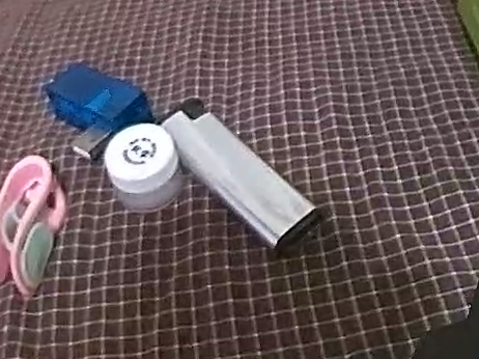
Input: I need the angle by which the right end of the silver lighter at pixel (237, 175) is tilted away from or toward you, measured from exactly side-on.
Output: 38° toward
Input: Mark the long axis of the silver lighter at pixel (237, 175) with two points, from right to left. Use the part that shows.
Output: (306, 238) and (172, 108)
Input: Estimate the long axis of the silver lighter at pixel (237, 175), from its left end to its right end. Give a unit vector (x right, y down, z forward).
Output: [0.60, 0.54, -0.59]
